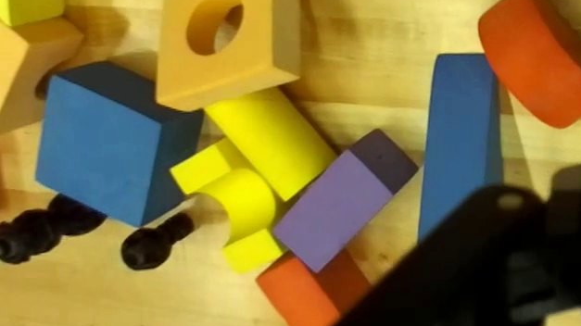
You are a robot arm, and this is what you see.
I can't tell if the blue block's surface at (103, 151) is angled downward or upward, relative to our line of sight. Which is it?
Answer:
Downward
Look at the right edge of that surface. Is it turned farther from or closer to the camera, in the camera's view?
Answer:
Closer to the camera
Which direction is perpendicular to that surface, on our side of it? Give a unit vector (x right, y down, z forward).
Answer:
[-0.53, 0.35, -0.77]
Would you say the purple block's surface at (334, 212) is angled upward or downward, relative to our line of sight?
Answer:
Downward
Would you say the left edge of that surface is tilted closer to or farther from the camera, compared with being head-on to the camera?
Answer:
Farther from the camera
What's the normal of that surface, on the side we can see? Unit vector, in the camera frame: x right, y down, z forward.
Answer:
[-0.52, 0.34, -0.78]
